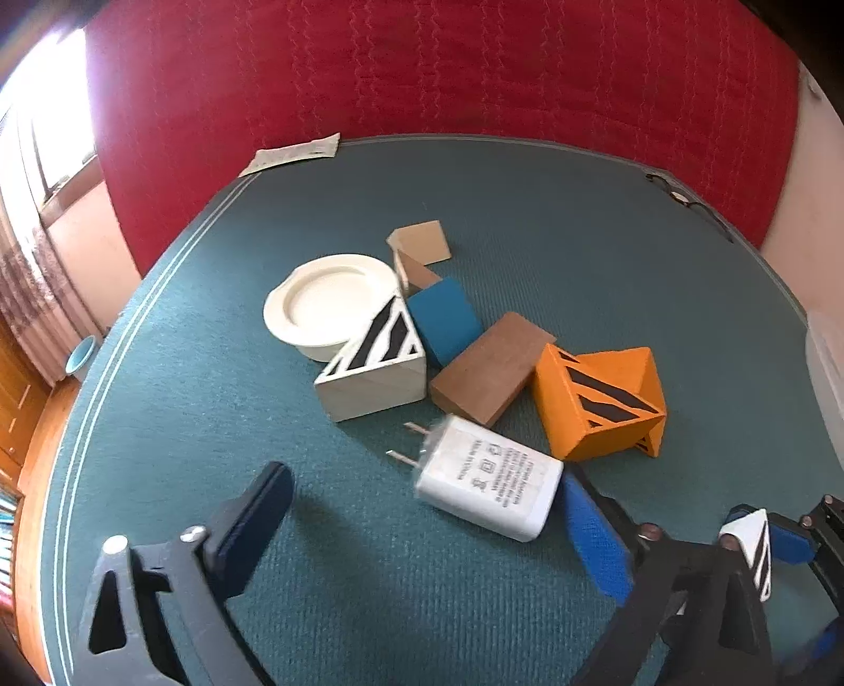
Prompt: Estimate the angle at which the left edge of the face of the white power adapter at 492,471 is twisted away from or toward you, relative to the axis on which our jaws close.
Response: Away by 1°.

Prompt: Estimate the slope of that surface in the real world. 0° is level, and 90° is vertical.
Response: 3°.

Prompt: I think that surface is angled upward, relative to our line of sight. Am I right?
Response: Yes.

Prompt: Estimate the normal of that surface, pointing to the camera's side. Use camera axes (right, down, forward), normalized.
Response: x=0.00, y=-0.62, z=-0.79

